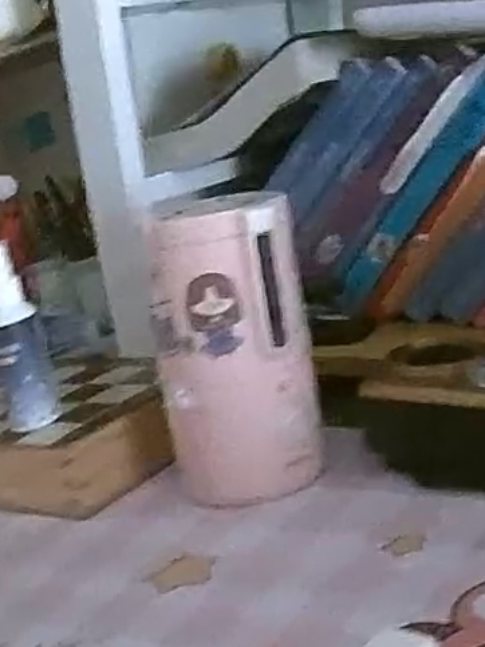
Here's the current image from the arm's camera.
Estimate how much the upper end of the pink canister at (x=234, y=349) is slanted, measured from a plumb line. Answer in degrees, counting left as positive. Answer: -1
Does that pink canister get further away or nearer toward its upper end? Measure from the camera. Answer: nearer
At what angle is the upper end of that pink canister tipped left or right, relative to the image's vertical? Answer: 9 degrees left
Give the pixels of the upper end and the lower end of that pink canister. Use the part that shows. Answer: (x=211, y=195) and (x=261, y=503)
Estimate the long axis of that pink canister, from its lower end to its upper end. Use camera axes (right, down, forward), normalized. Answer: (-0.16, -0.96, -0.22)
